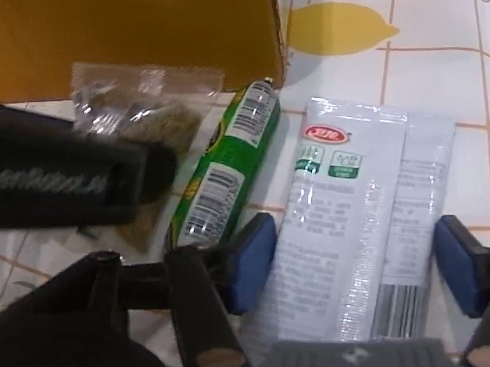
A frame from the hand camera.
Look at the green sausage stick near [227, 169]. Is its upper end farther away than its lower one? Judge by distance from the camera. Yep.
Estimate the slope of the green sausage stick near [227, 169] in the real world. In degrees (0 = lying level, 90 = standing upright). 0 degrees.
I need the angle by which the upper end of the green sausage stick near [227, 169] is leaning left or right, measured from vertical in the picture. Right by 25 degrees.
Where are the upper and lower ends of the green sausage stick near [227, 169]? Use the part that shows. [270, 81] and [187, 258]
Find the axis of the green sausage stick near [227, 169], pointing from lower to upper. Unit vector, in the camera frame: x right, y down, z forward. (0.36, -0.81, 0.47)
